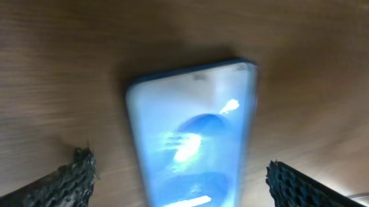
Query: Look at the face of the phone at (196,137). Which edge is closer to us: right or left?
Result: left
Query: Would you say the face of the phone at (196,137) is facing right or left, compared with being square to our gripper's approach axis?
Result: right
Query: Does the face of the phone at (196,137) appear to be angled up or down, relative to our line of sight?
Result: down
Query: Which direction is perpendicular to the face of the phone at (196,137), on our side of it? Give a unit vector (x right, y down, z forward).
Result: (0.44, 0.38, -0.81)
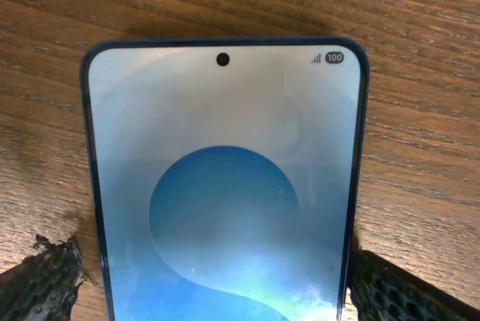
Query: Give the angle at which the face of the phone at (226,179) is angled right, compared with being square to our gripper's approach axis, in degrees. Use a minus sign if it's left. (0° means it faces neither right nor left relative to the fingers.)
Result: 0
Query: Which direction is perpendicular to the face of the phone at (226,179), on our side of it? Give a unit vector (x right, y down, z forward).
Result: (0.06, 0.25, -0.97)
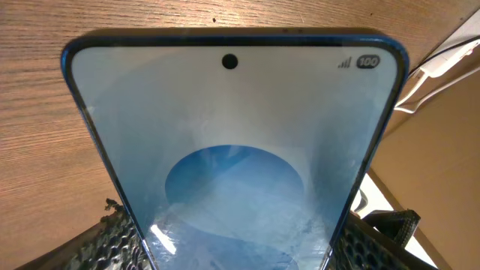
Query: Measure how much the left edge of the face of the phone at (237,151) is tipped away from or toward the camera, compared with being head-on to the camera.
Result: away by 4°
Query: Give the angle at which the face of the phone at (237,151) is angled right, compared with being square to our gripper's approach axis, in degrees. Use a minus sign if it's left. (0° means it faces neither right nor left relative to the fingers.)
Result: -2
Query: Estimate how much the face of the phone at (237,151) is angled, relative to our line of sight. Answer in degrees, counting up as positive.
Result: -37
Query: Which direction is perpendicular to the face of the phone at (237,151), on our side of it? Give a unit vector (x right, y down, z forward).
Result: (-0.04, 0.55, -0.83)
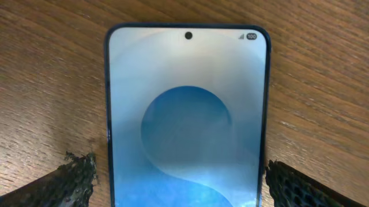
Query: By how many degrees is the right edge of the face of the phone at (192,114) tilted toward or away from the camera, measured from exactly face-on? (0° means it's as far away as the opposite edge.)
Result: away by 3°
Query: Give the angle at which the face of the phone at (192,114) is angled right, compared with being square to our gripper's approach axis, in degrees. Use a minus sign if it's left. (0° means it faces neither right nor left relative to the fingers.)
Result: 0
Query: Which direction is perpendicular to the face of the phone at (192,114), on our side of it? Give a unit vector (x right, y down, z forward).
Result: (0.00, 0.12, -0.99)
